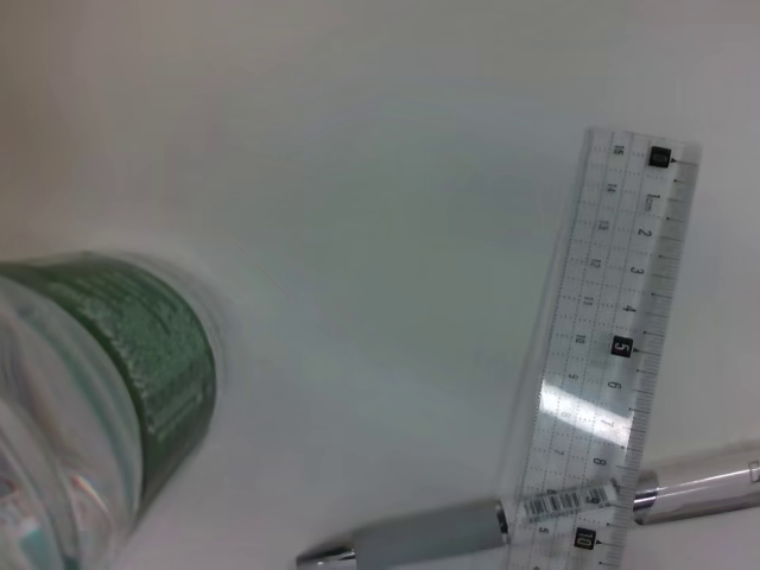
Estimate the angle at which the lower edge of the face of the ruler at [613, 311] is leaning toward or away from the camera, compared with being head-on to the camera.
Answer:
7 degrees away from the camera
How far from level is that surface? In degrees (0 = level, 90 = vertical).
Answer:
0 degrees
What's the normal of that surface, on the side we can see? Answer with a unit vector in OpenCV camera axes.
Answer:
(-0.01, 0.07, -1.00)
